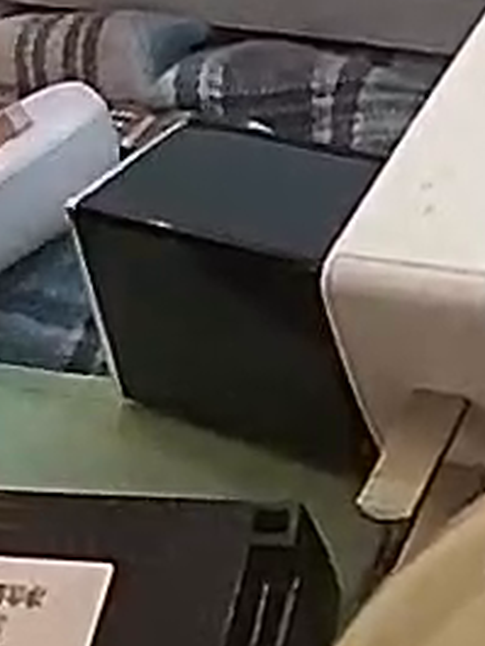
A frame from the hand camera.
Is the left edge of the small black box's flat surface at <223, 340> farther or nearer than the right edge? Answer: Farther.
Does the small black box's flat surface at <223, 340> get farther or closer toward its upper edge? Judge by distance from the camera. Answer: Closer.
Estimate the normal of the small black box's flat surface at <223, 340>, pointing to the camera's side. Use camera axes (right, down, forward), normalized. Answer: x=-0.58, y=0.51, z=-0.64
